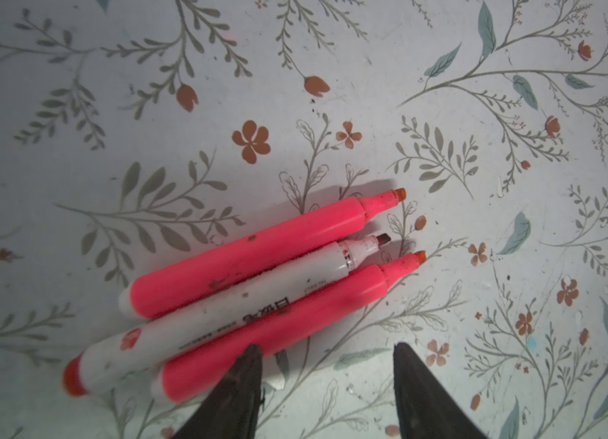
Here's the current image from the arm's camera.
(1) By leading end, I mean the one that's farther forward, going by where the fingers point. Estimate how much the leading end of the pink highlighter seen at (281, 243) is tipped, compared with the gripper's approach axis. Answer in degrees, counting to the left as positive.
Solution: -70
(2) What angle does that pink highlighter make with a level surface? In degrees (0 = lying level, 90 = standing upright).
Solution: 1°
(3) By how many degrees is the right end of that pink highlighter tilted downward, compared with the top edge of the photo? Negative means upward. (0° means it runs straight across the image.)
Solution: -22
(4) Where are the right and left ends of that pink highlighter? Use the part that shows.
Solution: (405, 192) and (120, 309)
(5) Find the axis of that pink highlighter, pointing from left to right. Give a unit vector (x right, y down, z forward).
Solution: x=0.93, y=-0.35, z=0.11
